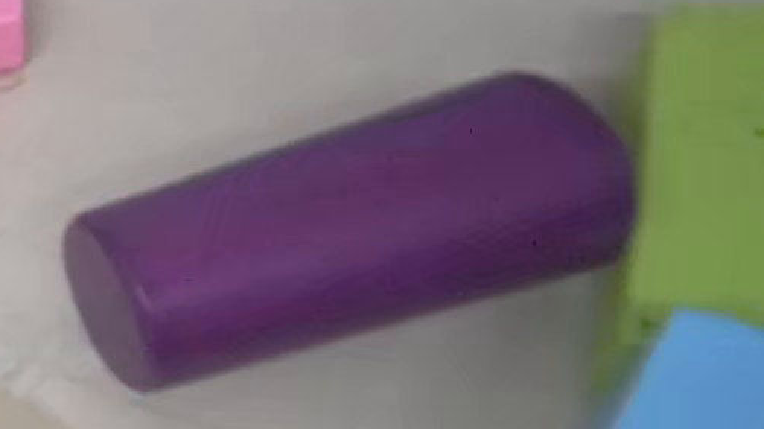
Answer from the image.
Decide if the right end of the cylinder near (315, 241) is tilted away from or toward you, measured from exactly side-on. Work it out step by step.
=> Ends: right (621, 140); left (81, 319)
Axis, left to right (right, down, forward): [0.83, -0.33, 0.44]
Result: Away from me.
